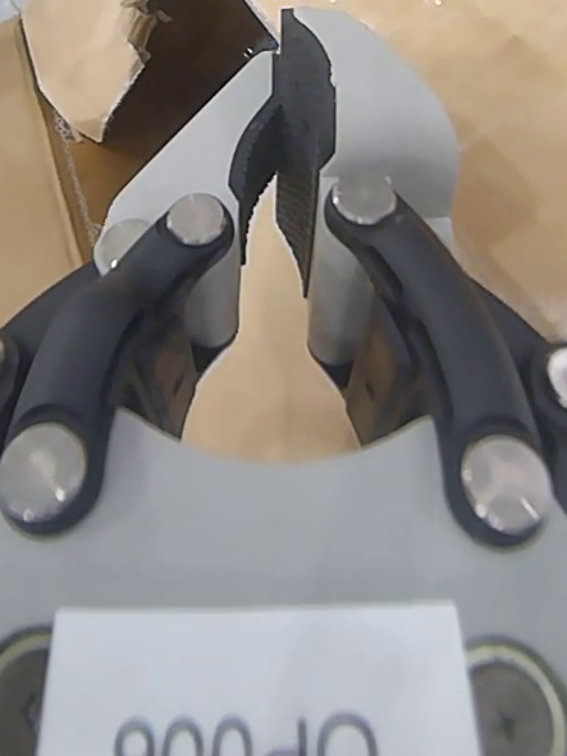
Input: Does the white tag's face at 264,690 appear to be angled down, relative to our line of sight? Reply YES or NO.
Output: NO
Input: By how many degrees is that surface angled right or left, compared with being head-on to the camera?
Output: left by 1°
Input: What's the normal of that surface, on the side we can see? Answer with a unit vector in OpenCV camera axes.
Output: x=0.01, y=-0.50, z=-0.87
